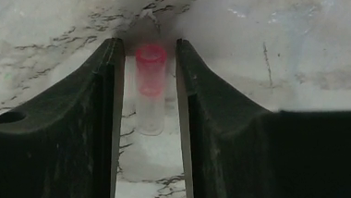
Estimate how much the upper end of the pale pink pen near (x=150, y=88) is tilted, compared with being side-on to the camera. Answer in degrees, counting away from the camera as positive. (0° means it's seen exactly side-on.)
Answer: -44
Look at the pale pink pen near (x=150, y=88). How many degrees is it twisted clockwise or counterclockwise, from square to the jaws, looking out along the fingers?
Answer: 3° clockwise
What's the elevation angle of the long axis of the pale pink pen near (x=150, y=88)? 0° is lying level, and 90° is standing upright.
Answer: 6°
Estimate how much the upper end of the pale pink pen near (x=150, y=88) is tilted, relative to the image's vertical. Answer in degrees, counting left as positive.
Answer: -1
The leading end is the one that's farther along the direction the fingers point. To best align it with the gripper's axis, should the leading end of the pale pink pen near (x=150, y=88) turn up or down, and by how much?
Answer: turn it 70° down
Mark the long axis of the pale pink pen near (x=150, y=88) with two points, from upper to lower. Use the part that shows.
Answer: (x=151, y=44) and (x=150, y=134)
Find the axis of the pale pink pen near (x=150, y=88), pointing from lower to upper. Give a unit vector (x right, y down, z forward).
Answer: x=0.04, y=-0.71, z=-0.70
